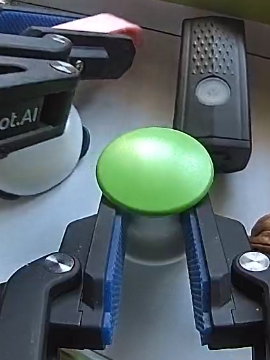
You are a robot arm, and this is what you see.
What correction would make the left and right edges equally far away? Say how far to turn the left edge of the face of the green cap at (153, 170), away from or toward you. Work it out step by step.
Normal (right, down, forward): x=-0.06, y=-0.57, z=-0.82
Result: Turn it toward me by 1 degree
